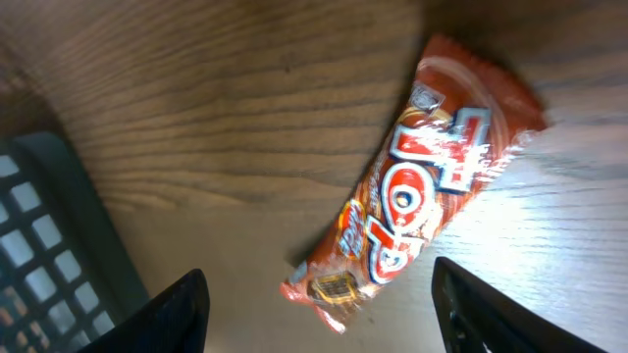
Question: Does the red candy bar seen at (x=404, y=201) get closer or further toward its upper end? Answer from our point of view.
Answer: closer

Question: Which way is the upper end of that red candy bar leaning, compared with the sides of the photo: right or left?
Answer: right

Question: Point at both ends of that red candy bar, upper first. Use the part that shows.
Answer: (x=511, y=73) and (x=307, y=316)

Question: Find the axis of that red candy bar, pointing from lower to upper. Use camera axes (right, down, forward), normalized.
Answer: [0.39, -0.71, -0.59]

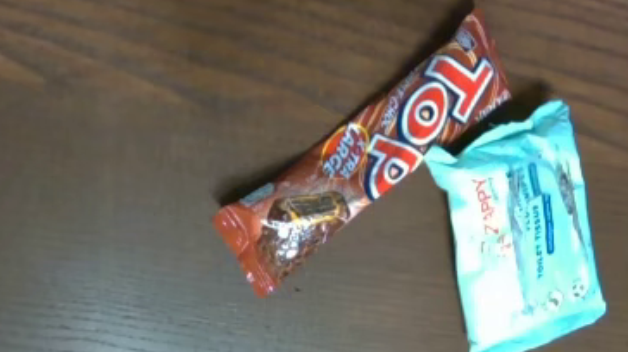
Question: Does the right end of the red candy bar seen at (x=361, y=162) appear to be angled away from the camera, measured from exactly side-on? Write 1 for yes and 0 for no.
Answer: 1

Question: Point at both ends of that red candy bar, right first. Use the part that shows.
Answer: (x=505, y=45) and (x=234, y=265)

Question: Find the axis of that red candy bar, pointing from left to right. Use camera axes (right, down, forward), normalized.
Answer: [0.77, -0.62, 0.12]

